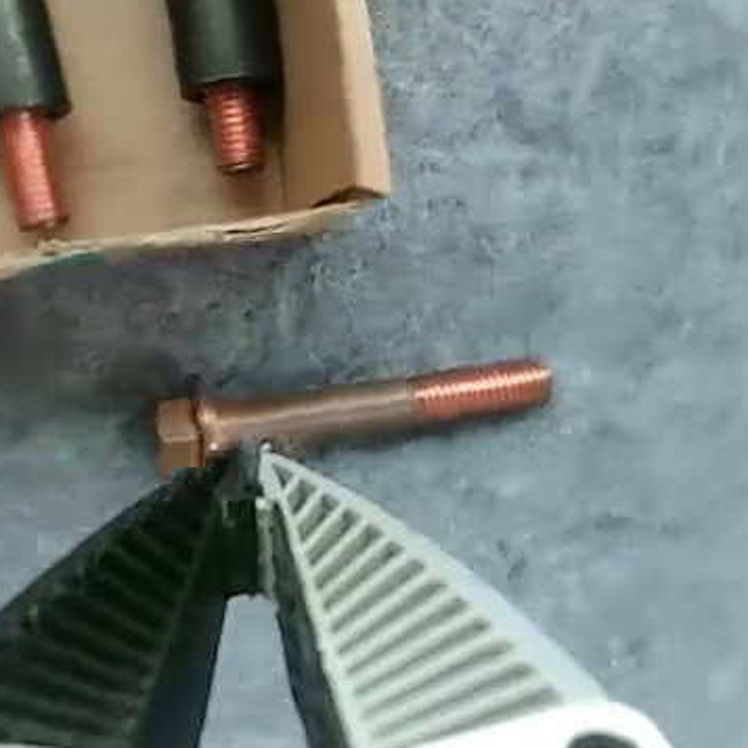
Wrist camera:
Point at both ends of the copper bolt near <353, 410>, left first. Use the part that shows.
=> <156, 437> and <553, 382>
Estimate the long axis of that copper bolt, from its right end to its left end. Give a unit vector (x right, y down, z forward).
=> x=-0.94, y=0.13, z=-0.30
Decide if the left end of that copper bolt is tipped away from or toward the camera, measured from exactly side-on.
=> Toward the camera.
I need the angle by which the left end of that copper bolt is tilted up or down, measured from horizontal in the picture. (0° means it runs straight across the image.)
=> Down by 8 degrees.
